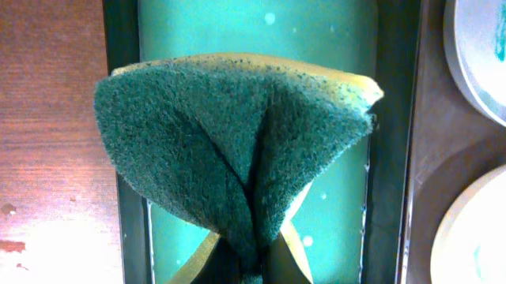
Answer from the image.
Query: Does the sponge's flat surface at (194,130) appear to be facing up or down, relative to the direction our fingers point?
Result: Up.
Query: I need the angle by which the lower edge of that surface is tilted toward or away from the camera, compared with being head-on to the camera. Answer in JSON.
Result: {"direction": "away", "degrees": 12}
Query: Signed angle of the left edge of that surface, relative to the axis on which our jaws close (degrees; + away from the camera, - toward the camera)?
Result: 2
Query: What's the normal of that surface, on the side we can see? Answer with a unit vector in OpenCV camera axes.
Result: (-0.04, 0.24, -0.97)
